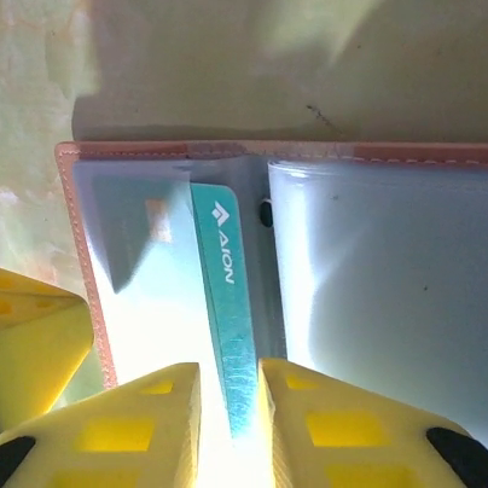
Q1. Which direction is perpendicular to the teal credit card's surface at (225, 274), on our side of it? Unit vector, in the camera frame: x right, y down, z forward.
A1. (-0.61, 0.35, -0.71)

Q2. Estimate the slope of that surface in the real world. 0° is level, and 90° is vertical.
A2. 0 degrees

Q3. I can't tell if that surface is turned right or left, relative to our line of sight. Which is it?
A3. Left

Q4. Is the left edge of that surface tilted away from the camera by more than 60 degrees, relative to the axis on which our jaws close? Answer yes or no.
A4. No

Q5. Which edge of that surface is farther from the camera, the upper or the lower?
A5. The lower edge

